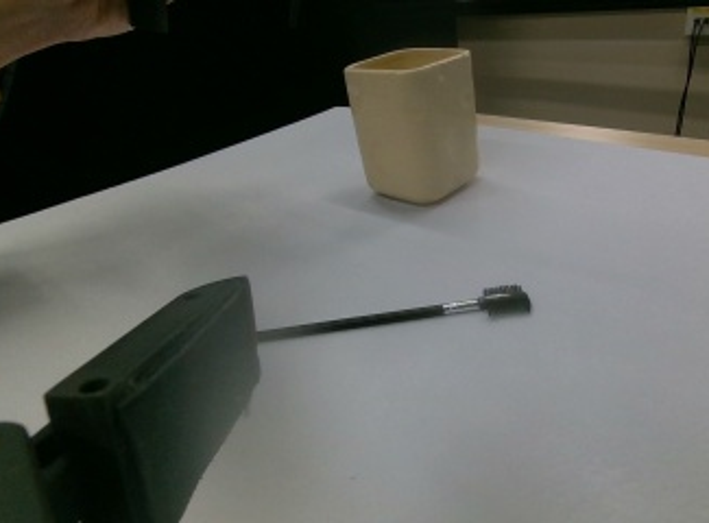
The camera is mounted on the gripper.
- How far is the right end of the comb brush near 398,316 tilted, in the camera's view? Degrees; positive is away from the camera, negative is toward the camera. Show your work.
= Ends: right 530,296; left 258,337
Axis, left to right (right, down, forward): [0.97, -0.15, -0.19]
Result: -7
